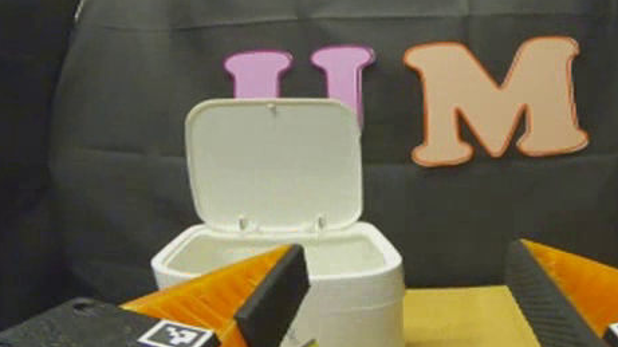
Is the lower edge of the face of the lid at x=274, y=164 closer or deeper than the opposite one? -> Deeper.
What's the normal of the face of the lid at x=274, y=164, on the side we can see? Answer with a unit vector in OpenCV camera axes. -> (0.02, 0.21, -0.98)
